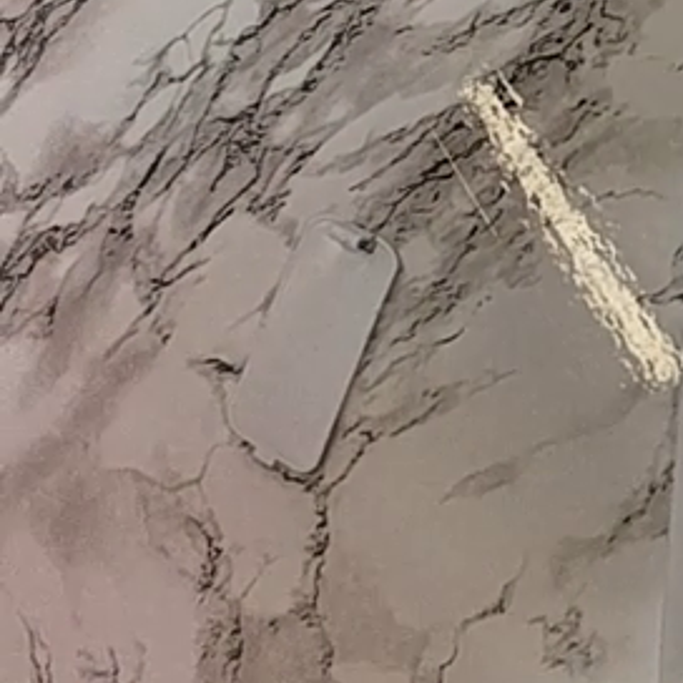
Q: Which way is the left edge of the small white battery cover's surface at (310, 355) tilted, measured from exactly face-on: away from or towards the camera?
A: away from the camera
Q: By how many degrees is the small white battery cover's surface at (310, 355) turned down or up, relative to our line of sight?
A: 5 degrees up
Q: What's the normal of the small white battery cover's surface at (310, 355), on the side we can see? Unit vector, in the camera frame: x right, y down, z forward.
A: [-0.37, -0.10, -0.92]
